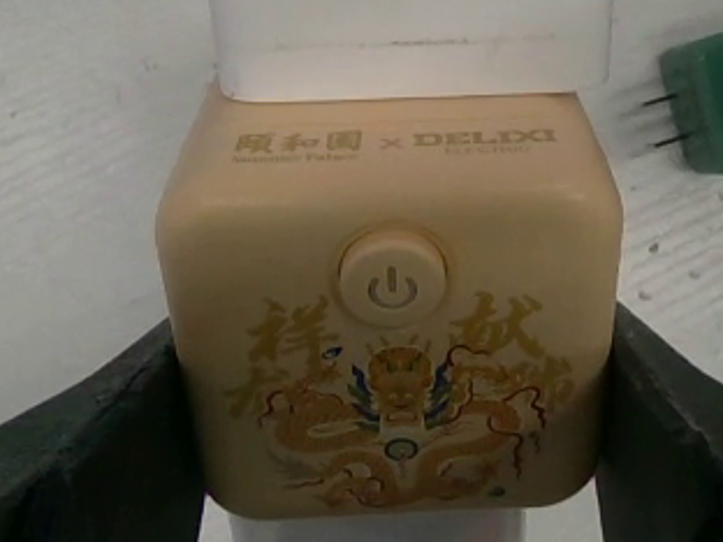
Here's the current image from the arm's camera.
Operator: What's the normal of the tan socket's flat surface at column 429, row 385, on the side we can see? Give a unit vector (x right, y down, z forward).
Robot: [-0.04, 0.54, -0.84]
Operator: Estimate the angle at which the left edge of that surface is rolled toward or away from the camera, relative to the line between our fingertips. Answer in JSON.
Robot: {"direction": "toward", "degrees": 2}
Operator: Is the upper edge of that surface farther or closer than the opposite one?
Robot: closer
